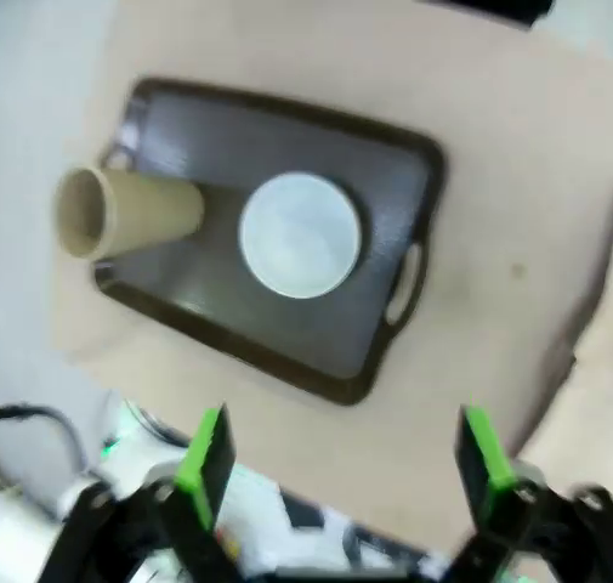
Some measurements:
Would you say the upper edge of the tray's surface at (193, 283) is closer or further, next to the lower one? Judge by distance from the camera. closer
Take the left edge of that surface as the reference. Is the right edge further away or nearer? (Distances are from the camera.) nearer
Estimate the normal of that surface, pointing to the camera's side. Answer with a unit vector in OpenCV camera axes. [-0.34, 0.17, -0.92]
